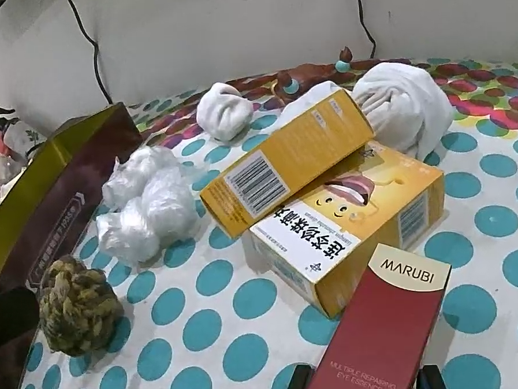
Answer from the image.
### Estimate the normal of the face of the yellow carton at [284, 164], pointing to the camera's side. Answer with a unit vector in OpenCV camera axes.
(-0.08, 0.05, -1.00)

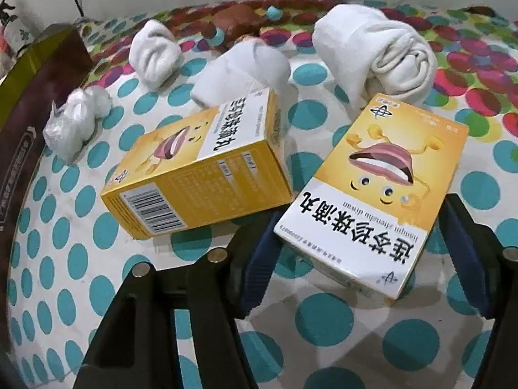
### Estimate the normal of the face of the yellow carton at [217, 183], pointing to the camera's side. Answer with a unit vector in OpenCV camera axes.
(-0.03, 0.63, -0.78)

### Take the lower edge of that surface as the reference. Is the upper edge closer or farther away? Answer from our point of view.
Closer

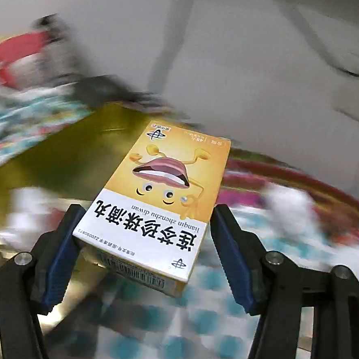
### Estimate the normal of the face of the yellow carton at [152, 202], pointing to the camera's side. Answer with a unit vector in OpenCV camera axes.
(0.17, -0.61, -0.78)

